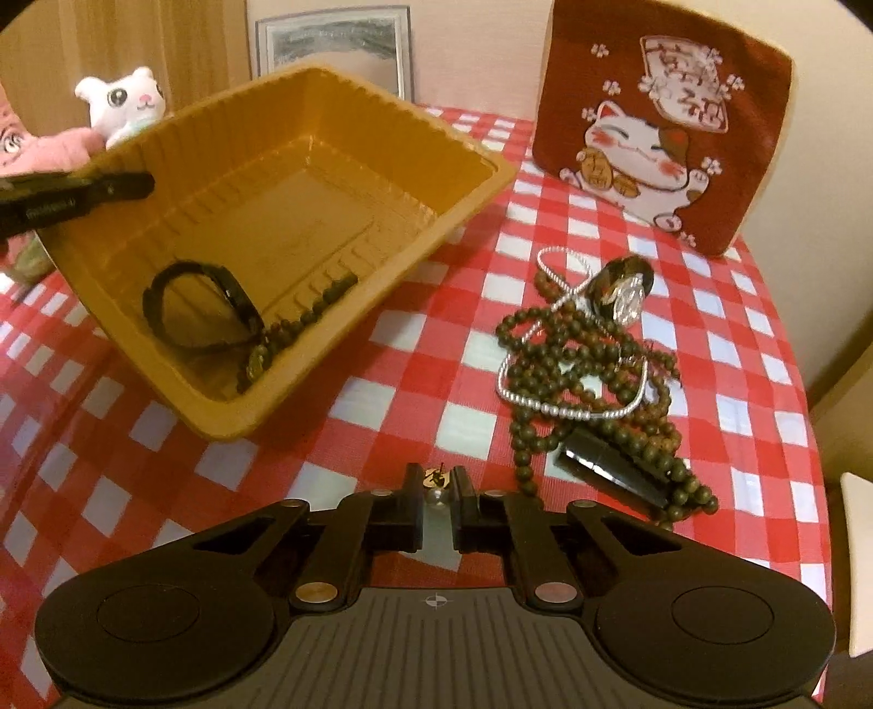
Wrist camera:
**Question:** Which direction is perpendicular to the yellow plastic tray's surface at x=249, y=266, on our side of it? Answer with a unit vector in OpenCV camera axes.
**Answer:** (0.30, -0.48, -0.82)

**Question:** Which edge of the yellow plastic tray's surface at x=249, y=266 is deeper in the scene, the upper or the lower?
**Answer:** Upper

